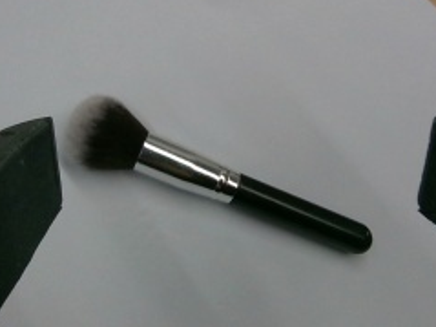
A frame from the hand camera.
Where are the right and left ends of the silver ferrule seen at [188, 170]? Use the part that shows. [237, 189] and [140, 151]
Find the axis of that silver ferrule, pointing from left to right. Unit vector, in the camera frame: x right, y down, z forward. [0.92, 0.36, 0.17]
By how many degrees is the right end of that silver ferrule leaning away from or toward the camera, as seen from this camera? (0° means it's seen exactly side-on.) away by 7°
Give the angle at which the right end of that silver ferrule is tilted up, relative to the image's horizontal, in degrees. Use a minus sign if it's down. -21
